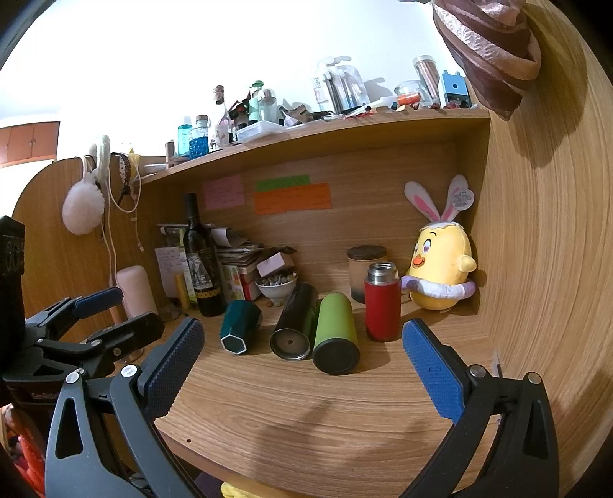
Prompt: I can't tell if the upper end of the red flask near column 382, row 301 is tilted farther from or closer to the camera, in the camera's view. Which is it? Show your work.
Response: Ends: upper column 382, row 261; lower column 381, row 342
Axis, lower to upper (right, down, forward): (-0.10, -0.98, -0.15)
Result: closer

